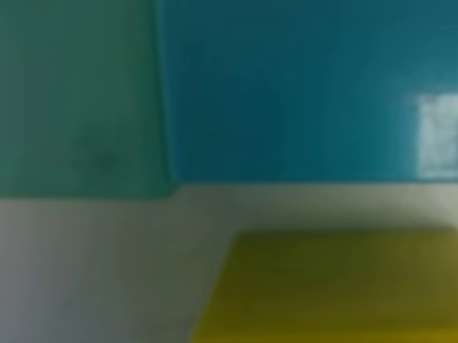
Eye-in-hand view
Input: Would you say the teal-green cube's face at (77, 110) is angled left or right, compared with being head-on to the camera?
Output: left
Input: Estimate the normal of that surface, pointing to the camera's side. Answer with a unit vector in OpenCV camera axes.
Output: [-0.17, 0.14, -0.97]
